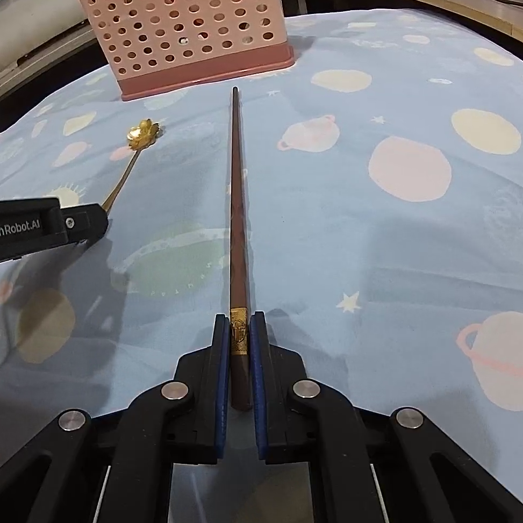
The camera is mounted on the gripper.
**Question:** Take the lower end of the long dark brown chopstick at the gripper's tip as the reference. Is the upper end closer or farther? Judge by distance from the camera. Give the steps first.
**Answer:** Ends: upper [235, 87]; lower [241, 411]
Axis, lower to upper (right, down, forward): (-0.06, -0.79, 0.61)
Result: farther

